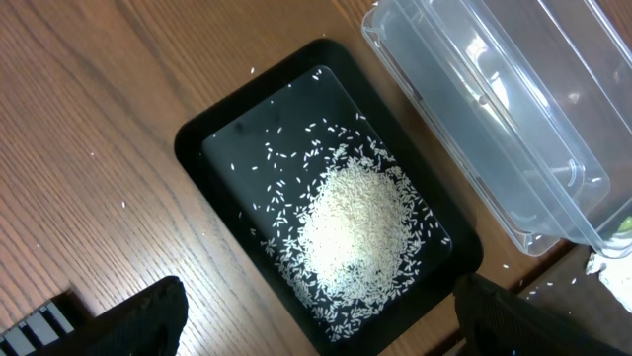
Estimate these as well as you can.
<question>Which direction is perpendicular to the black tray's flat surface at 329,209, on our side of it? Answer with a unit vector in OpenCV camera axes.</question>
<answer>(0.12, -0.06, -0.99)</answer>
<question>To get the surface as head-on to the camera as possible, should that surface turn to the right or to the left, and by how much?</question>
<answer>Turn it 9° to the left</answer>
